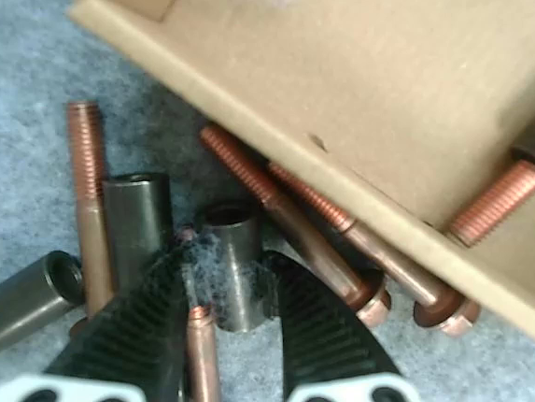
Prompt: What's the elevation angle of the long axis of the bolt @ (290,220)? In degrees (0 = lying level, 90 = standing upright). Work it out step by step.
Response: Ends: lower (381,322); upper (206,126)
Axis, upper to lower (right, down, forward): [0.66, 0.73, 0.18]
Up: [0.03, 0.29, -0.96]
Result: 3°

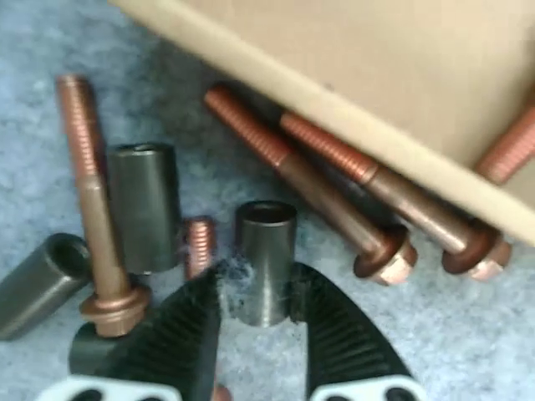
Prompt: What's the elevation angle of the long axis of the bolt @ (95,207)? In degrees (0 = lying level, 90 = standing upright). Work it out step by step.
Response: Ends: upper (71,74); lower (119,336)
Axis, lower to upper (right, down, forward): [-0.08, -0.98, -0.21]
Up: [-0.03, 0.31, -0.95]
Result: 6°

